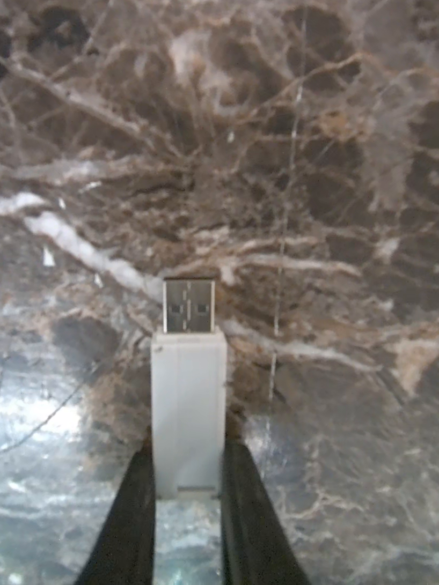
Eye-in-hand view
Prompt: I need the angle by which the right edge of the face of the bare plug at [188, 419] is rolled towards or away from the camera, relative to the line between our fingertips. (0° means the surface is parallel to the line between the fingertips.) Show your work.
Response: Normal (right, down, forward): x=0.09, y=0.23, z=-0.97
Line between the fingertips: x=1.00, y=0.00, z=0.08
Result: 1° away

